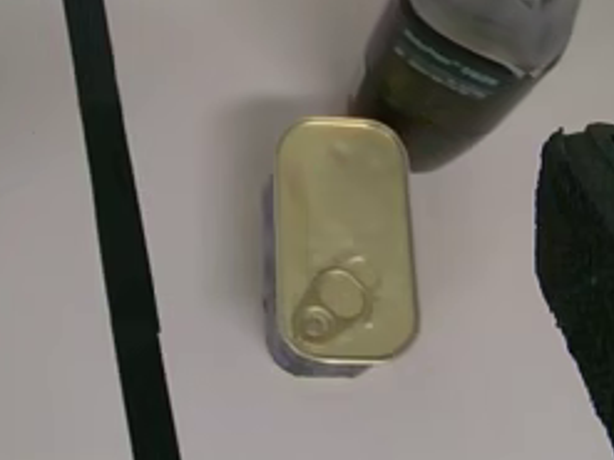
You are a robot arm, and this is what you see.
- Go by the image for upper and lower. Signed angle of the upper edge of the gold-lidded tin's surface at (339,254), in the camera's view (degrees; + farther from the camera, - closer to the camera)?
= 15
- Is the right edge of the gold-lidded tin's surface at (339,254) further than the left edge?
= yes
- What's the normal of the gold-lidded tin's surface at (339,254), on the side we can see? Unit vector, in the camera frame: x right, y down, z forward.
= x=0.17, y=-0.28, z=-0.94
